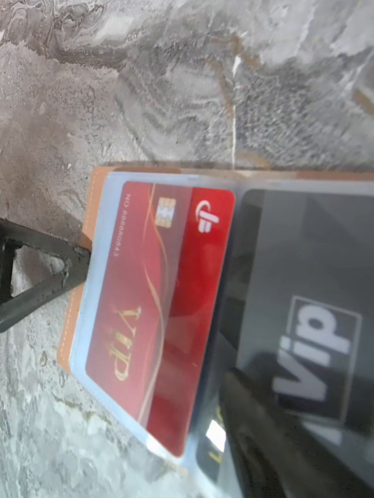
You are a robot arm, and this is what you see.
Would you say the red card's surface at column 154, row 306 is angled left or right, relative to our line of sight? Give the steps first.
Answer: Normal (right, down, forward): (-0.59, -0.11, -0.80)
Result: left
